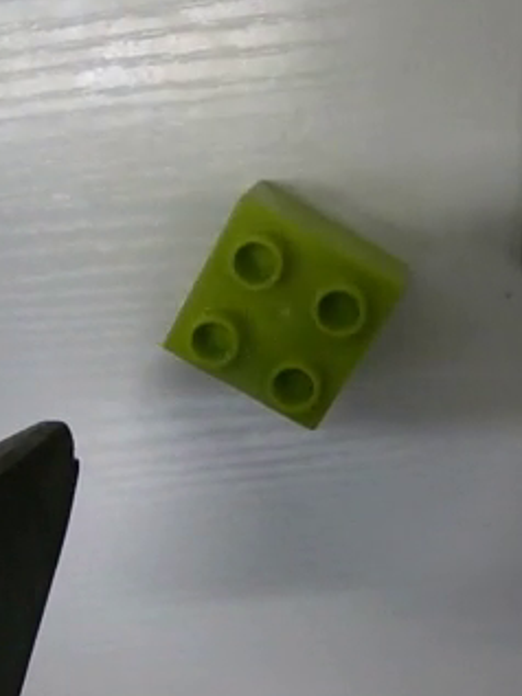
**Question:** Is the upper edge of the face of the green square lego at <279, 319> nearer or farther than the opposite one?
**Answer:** Nearer

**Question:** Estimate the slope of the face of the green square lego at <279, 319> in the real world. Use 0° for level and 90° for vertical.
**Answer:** 3 deg

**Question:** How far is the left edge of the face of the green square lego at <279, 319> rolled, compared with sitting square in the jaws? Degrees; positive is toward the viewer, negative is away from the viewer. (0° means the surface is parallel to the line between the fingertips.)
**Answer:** -5

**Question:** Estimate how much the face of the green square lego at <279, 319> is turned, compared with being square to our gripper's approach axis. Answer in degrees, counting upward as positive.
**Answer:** 35

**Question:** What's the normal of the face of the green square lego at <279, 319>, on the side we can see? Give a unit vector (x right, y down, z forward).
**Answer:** x=-0.18, y=0.27, z=-0.95

